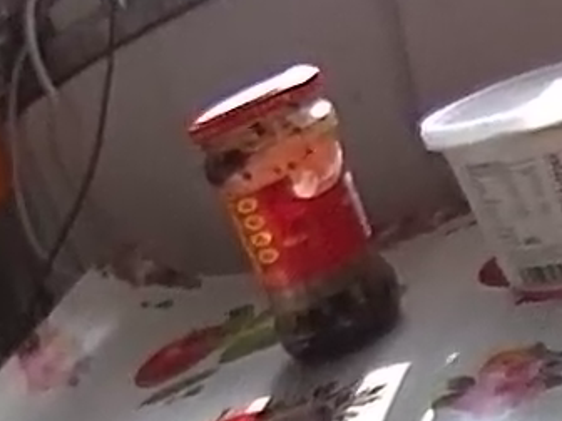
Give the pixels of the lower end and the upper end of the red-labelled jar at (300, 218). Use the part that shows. (355, 350) and (251, 86)
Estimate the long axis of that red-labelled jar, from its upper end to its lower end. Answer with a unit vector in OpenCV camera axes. x=0.40, y=0.90, z=0.17
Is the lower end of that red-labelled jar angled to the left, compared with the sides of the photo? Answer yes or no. no
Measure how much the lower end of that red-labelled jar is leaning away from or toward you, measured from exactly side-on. away by 11°
